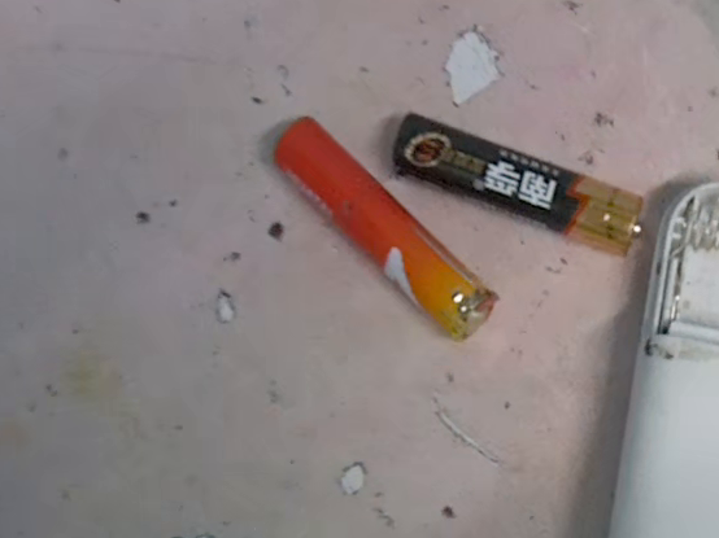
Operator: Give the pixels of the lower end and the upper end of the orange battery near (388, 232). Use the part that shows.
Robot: (479, 324) and (285, 129)
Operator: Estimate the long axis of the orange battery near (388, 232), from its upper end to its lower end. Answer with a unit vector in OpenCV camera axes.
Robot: x=0.67, y=0.65, z=-0.36
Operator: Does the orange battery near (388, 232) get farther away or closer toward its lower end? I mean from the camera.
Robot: closer
